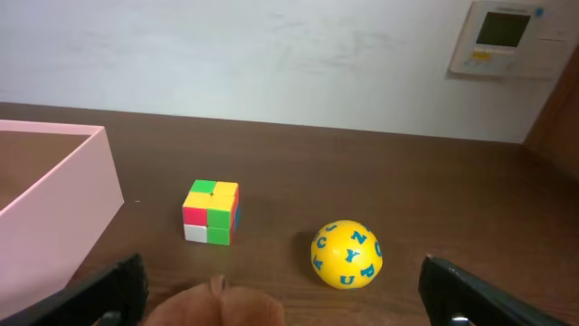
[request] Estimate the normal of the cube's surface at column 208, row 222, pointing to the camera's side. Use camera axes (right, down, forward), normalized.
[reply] (-0.05, 0.53, -0.85)
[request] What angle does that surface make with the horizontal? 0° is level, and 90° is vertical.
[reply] 88 deg.
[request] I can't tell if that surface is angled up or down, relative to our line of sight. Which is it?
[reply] Down.
